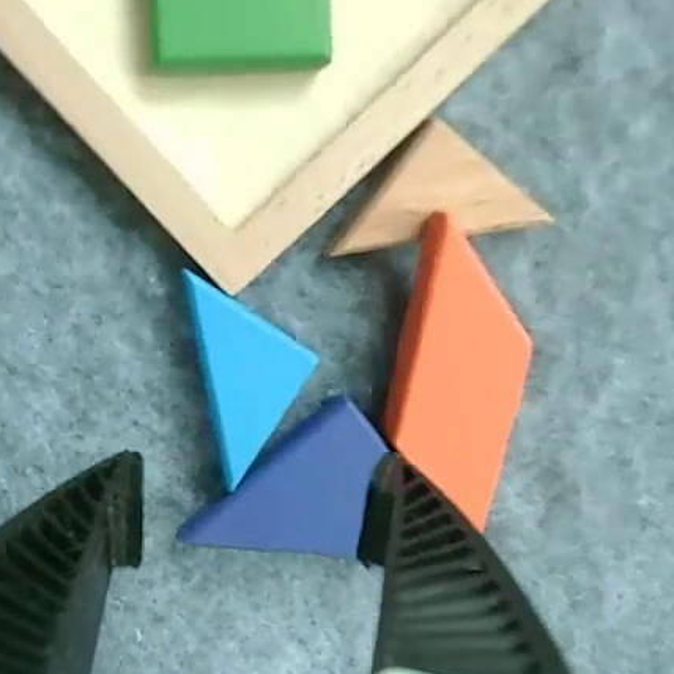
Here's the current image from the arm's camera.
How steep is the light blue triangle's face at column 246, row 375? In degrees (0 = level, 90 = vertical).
1 degree
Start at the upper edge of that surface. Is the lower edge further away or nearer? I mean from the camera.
further away
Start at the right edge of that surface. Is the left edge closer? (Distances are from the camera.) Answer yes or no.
yes
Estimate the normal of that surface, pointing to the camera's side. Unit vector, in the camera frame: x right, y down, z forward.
[0.28, 0.11, -0.95]
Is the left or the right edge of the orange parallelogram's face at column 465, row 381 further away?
the right edge
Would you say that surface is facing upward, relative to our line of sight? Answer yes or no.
no
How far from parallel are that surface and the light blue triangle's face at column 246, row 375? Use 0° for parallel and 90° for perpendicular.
7 degrees
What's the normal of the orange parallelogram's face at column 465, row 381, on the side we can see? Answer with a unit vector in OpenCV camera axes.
[0.31, 0.22, -0.93]
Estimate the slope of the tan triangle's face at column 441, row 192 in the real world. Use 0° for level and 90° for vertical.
3 degrees
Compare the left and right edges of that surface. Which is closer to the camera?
the left edge
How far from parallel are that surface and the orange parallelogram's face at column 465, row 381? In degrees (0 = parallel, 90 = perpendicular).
4 degrees
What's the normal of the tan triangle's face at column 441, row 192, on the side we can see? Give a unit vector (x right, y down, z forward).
[0.27, 0.17, -0.95]
